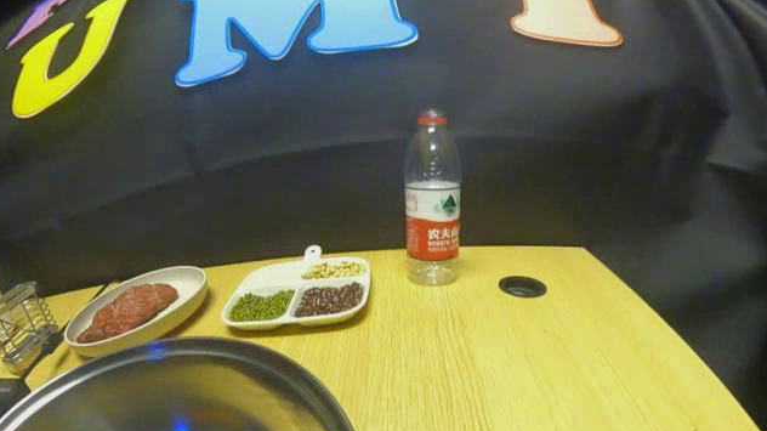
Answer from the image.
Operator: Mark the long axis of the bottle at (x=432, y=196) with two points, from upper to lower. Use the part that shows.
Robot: (x=432, y=109) and (x=430, y=284)
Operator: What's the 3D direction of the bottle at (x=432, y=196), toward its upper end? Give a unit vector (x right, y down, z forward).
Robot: [-0.02, -1.00, -0.07]
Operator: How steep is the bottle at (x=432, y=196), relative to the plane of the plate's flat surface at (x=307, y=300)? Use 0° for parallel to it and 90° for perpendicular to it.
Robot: 76°
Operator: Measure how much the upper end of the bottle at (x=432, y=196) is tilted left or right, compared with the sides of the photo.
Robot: 0°
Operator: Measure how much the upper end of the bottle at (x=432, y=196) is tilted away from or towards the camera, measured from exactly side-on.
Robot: 1° towards
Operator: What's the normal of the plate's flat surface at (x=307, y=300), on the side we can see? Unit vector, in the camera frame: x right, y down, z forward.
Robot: [-0.08, -0.95, -0.30]
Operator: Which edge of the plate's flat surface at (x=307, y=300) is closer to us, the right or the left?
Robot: right
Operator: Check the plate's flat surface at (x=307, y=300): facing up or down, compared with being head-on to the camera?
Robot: up
